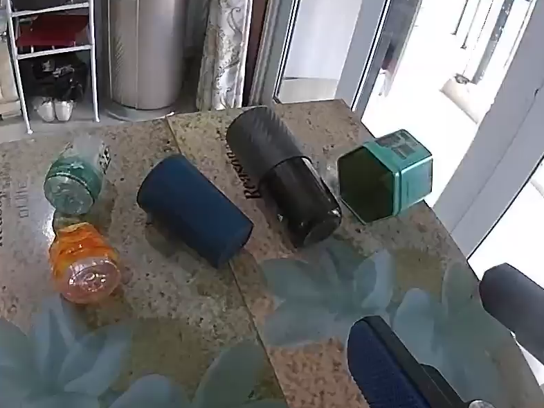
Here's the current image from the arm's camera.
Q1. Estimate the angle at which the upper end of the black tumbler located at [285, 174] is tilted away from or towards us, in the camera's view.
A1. Away by 27°

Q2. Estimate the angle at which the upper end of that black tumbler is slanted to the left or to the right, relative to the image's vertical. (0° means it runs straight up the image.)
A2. Left by 32°

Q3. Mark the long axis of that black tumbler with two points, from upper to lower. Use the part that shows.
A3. [244, 111] and [324, 239]

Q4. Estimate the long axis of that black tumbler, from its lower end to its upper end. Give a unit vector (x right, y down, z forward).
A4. [-0.46, -0.79, 0.41]

